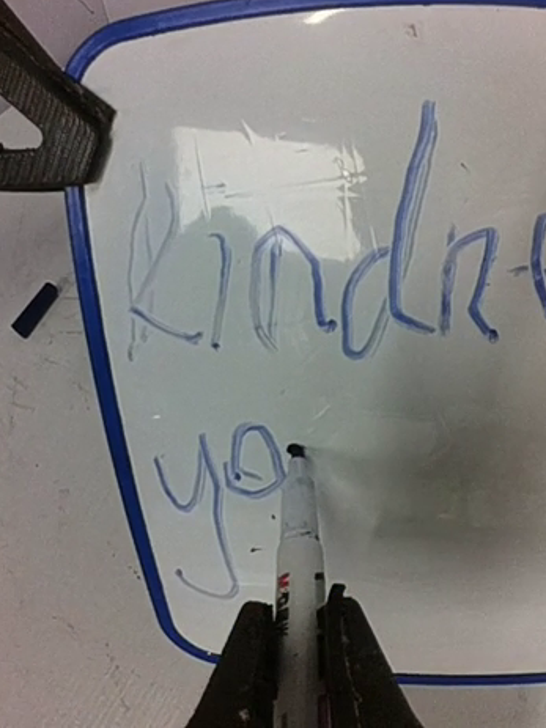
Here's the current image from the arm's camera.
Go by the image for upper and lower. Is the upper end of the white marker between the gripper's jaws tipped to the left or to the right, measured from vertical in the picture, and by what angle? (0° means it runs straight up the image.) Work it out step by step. Ends: upper column 299, row 445; lower column 297, row 727
Result: 0 deg
